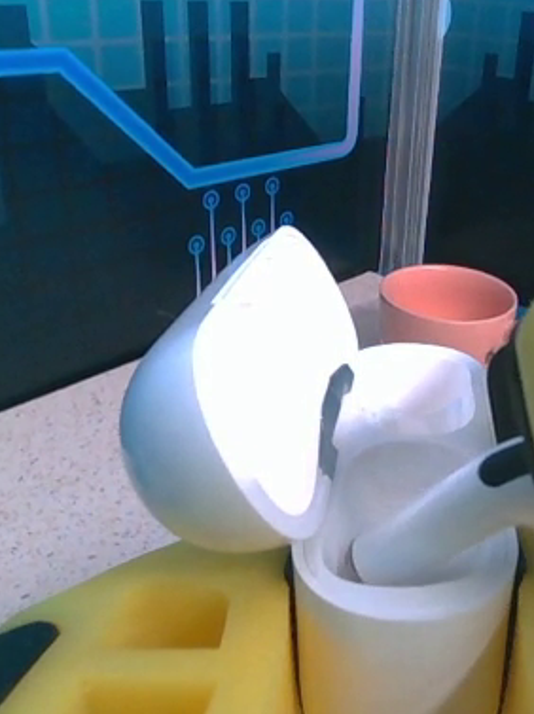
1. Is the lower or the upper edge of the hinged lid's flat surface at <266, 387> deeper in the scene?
the upper edge
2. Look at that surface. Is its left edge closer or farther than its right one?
closer
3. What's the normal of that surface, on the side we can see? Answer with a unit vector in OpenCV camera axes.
[0.83, -0.42, -0.37]
